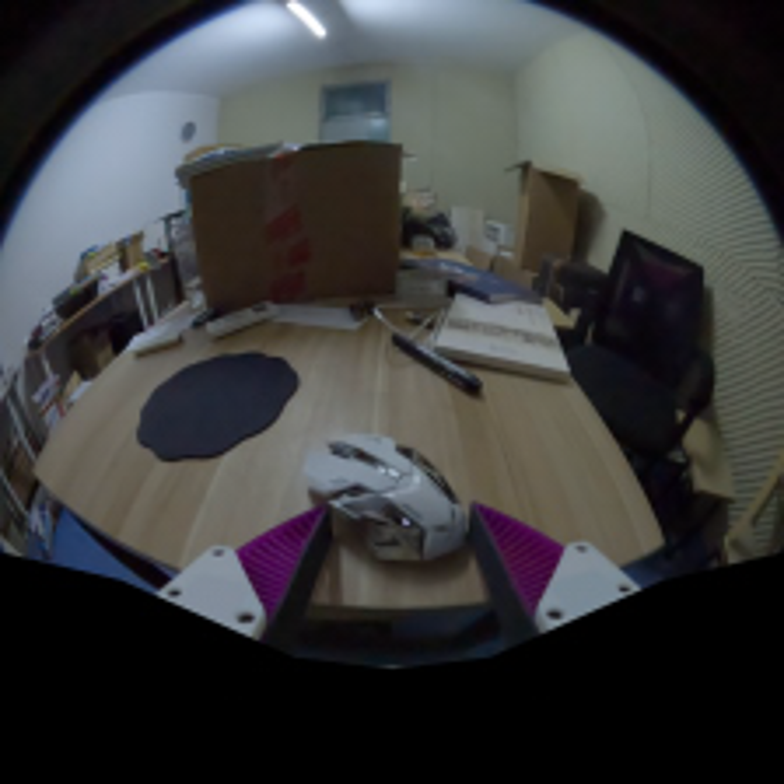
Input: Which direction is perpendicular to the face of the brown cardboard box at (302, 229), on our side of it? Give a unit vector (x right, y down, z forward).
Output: x=0.10, y=0.59, z=-0.80
